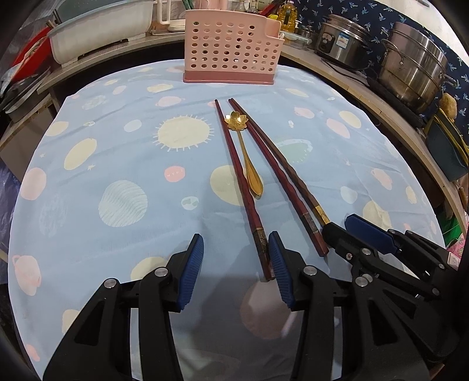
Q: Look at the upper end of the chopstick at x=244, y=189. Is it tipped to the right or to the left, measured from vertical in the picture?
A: Left.
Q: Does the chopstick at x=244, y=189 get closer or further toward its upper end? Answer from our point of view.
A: Further.
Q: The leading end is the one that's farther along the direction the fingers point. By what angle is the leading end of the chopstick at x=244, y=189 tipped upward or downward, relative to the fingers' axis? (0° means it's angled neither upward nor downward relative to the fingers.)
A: 41 deg up.
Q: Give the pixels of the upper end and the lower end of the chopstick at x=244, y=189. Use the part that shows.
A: x=215, y=99 and x=271, y=279
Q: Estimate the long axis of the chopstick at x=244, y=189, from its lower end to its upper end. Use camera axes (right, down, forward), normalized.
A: x=-0.22, y=-0.81, z=0.54
